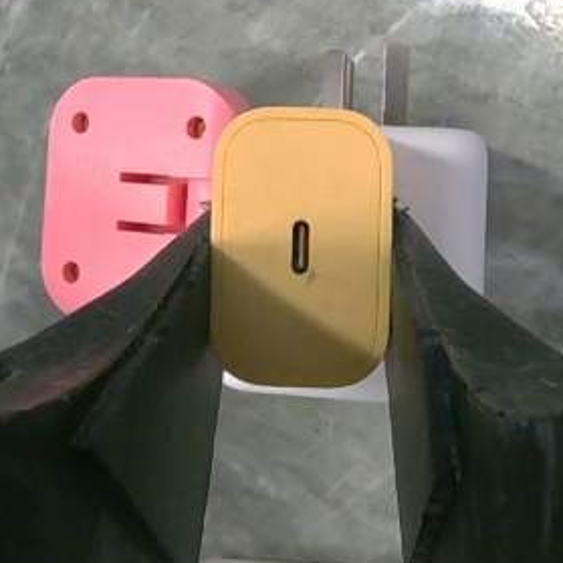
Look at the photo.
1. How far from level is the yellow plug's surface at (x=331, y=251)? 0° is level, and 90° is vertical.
26°
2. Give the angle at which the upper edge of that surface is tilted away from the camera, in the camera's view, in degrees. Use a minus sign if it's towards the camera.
-12
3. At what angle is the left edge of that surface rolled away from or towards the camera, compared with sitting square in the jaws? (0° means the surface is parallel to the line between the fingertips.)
2° away from the camera
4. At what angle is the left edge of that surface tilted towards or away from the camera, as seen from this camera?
2° away from the camera
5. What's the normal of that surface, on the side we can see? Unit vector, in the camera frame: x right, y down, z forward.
[-0.10, 0.24, -0.97]
